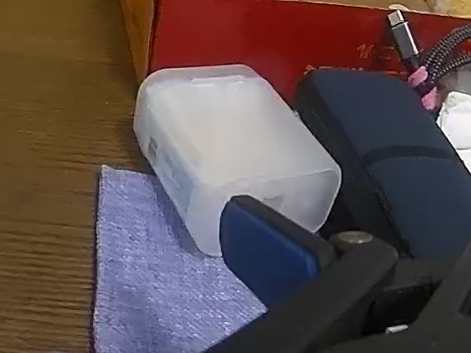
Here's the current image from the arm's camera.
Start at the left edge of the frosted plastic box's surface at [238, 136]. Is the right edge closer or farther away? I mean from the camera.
farther away
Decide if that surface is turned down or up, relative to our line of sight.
up
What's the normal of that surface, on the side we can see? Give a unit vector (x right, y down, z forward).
x=0.24, y=-0.71, z=-0.67
